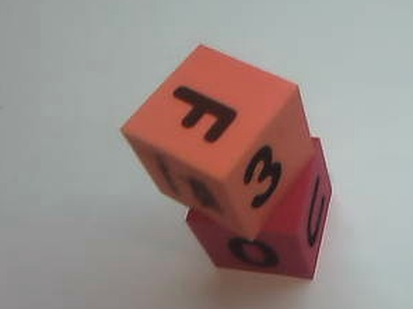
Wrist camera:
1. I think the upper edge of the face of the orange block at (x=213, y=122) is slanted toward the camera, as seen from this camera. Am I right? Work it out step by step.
Normal (right, down, forward): [-0.27, -0.53, -0.81]
Result: No.
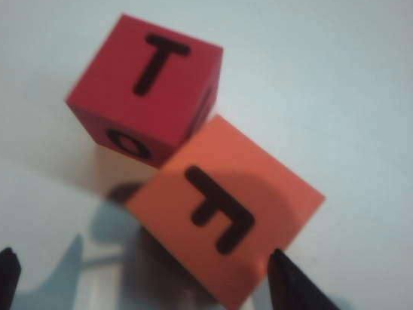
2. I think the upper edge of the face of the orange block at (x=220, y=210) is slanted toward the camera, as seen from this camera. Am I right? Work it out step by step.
Normal (right, down, forward): [0.04, -0.34, -0.94]
Result: No.
